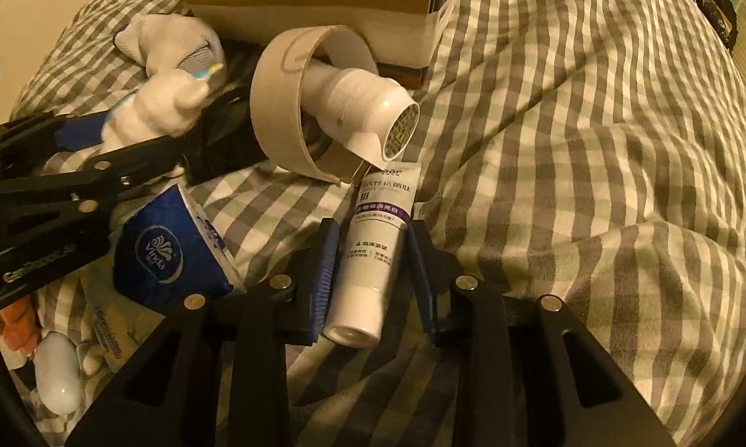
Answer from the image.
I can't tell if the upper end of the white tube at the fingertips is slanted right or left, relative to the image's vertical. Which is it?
Right
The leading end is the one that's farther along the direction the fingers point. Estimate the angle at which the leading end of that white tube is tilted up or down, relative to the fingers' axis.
26 degrees up
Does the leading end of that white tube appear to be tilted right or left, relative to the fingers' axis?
Right
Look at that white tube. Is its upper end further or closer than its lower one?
Further
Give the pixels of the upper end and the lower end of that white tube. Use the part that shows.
x=394, y=157 and x=348, y=346
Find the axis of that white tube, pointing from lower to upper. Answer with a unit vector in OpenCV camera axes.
x=0.20, y=-0.80, z=0.57
